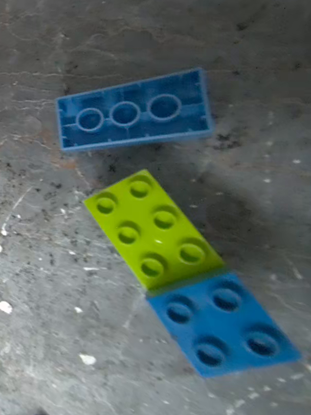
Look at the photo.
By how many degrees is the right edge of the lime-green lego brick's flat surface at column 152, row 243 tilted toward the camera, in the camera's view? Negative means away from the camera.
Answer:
5
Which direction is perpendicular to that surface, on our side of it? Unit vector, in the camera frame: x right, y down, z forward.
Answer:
(-0.07, -0.03, -1.00)
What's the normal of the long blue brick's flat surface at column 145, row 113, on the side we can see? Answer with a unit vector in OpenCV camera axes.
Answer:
(0.07, 0.07, -0.99)
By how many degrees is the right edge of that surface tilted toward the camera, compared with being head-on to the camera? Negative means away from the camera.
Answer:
-3
